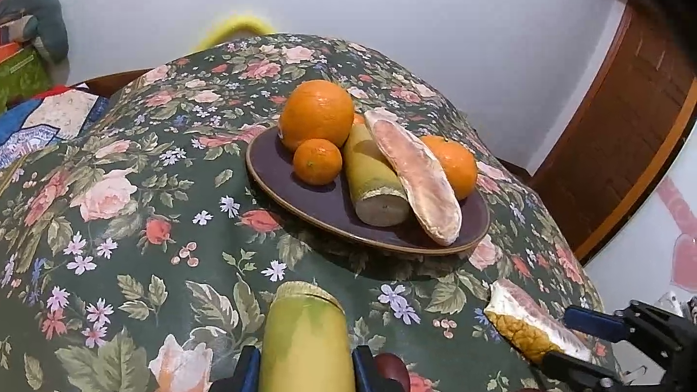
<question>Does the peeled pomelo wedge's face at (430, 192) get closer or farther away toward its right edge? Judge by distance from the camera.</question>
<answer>Farther away</answer>
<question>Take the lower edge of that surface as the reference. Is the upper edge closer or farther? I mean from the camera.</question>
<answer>Farther</answer>
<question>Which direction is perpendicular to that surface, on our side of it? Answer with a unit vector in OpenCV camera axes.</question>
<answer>(0.47, -0.57, -0.67)</answer>
